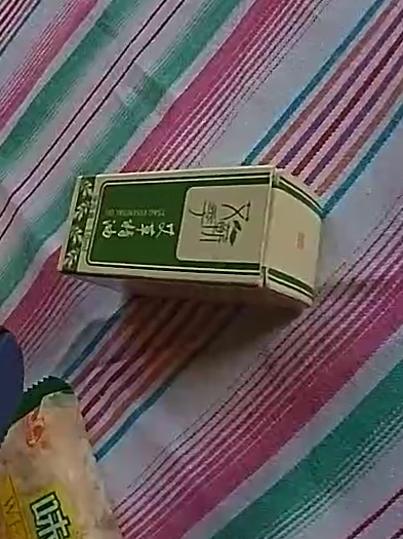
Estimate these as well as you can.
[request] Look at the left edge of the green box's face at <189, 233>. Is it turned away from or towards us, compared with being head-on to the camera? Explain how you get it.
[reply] Normal (right, down, forward): x=-0.55, y=-0.20, z=-0.81
Result: Away
